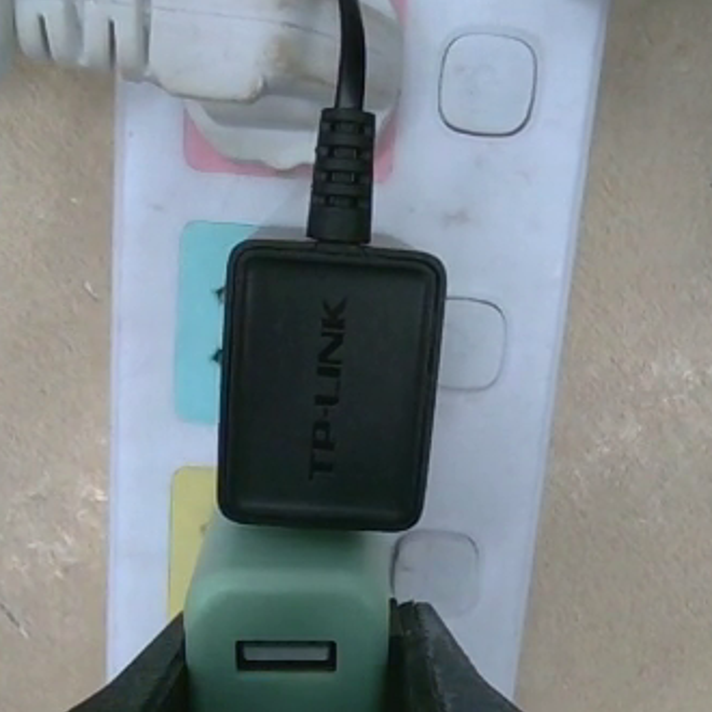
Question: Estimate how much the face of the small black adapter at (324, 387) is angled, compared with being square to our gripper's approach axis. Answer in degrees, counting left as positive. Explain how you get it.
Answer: Normal (right, down, forward): x=0.03, y=0.13, z=-0.99
Fingers: x=0.00, y=-0.66, z=0.75
Result: -2

